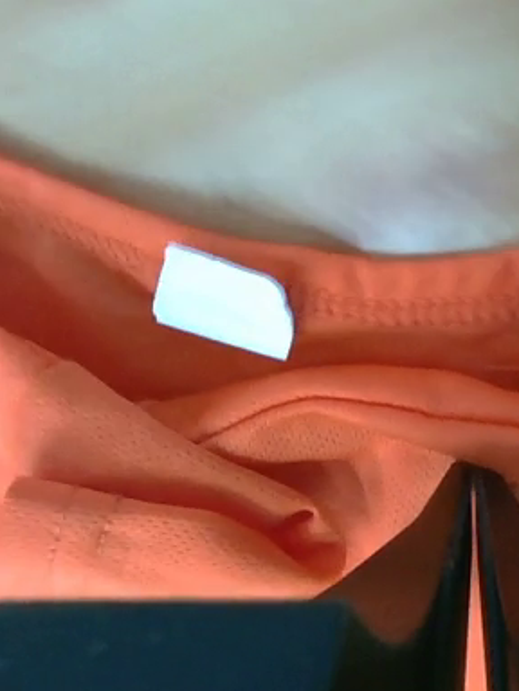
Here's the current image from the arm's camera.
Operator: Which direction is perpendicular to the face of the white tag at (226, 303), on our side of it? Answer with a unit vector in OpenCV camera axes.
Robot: (-0.41, 0.34, -0.85)
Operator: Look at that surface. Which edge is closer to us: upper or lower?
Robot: the upper edge
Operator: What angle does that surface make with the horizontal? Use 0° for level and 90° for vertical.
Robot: 6 deg
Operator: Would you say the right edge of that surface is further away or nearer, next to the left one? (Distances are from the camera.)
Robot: nearer
